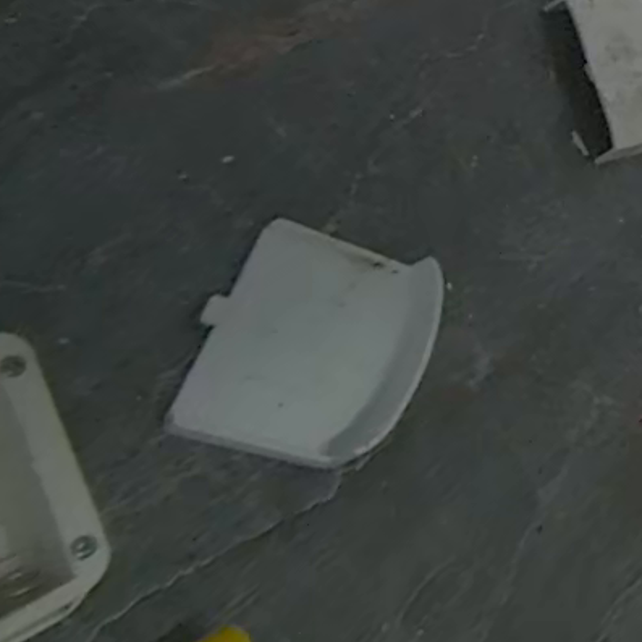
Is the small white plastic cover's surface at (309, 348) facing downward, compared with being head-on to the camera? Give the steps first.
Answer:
Normal (right, down, forward): (0.51, -0.32, -0.80)
Result: Nope
